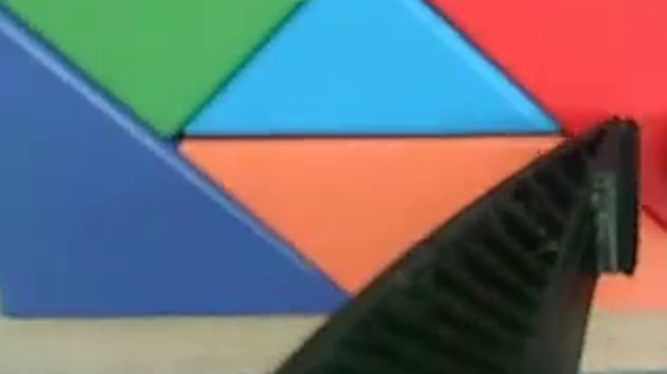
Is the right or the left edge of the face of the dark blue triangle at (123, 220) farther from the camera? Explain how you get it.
Normal (right, down, forward): (-0.32, 0.45, -0.83)
Result: the left edge
